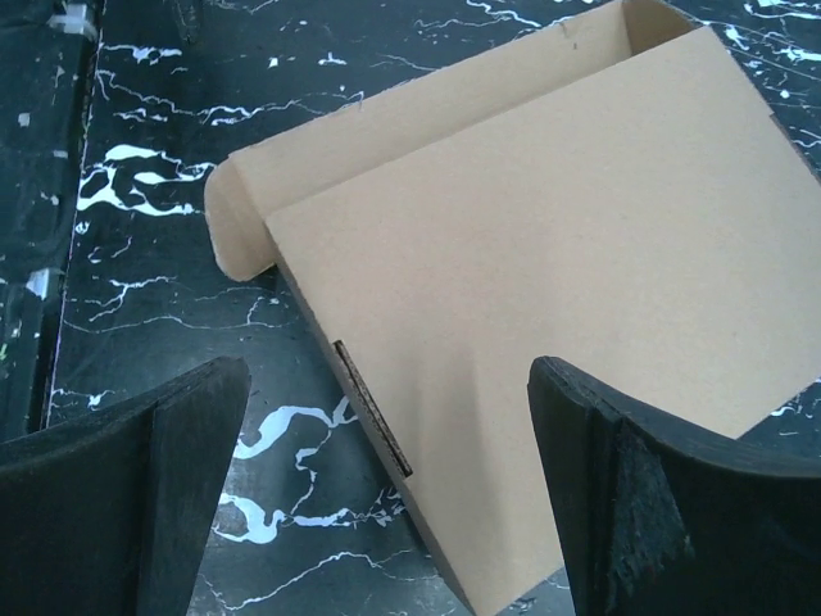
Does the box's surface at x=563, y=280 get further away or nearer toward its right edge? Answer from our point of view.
Further away

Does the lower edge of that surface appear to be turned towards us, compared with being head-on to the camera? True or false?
True

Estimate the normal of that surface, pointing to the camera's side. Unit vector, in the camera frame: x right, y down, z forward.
[0.14, -0.24, -0.96]

